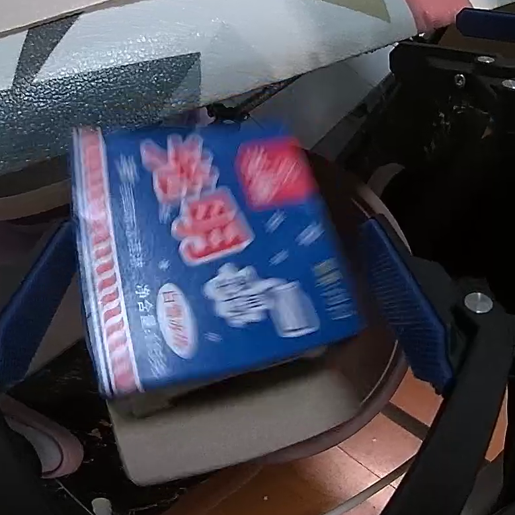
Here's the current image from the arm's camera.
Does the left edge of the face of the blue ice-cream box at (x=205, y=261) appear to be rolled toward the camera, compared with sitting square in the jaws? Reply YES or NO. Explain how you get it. Normal (right, down, forward): x=0.32, y=-0.32, z=-0.89
Line between the fingertips: x=0.99, y=-0.02, z=0.11
Result: YES
